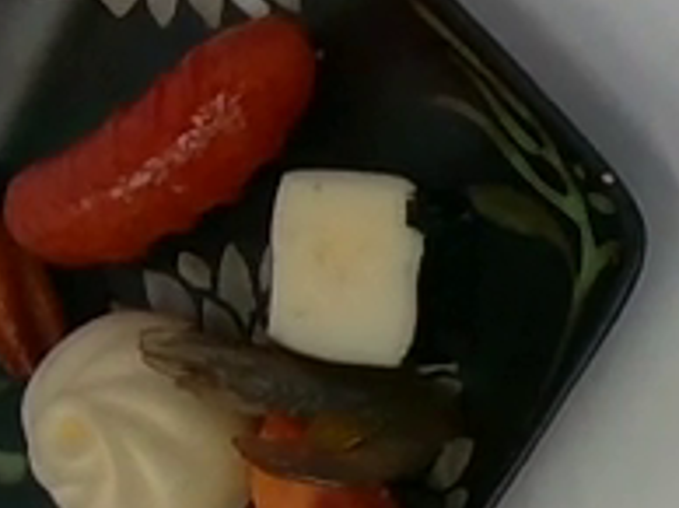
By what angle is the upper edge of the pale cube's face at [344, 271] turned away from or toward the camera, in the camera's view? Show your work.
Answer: Normal (right, down, forward): (-0.63, -0.04, -0.78)
Result: Away by 2 degrees.
